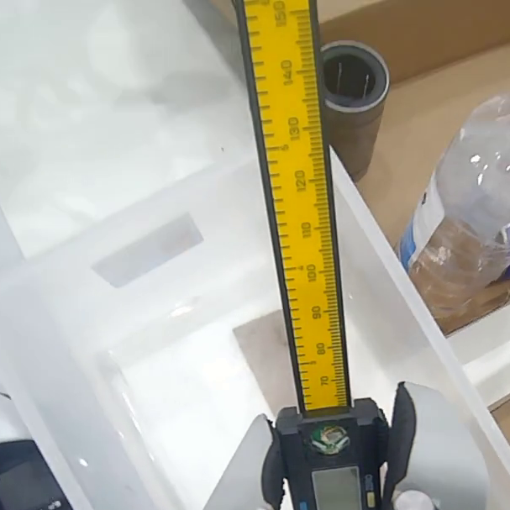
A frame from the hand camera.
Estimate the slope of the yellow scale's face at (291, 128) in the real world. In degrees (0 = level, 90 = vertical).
35°
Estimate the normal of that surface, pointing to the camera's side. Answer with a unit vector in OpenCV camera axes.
(-0.10, 0.14, -0.99)
